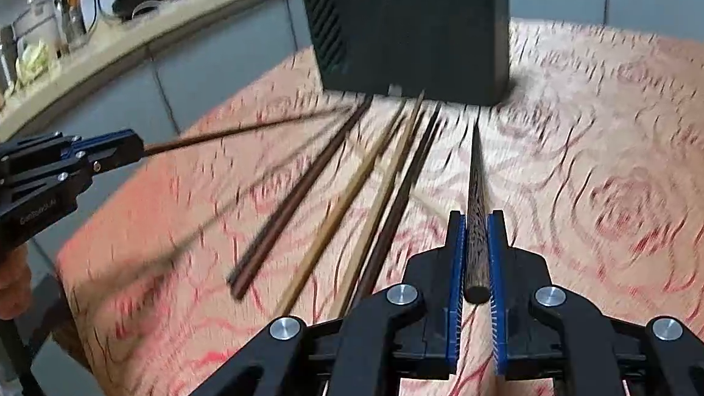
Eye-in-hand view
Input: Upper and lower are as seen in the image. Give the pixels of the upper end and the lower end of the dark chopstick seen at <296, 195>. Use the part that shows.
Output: <370, 97> and <230, 296>
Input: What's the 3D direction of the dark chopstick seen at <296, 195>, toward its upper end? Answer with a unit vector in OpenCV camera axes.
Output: x=0.39, y=-0.66, z=0.64
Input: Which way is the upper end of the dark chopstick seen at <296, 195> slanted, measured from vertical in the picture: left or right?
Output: right
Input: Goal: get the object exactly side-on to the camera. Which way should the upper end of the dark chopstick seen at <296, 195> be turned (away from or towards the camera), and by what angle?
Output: turn it towards the camera by 40 degrees
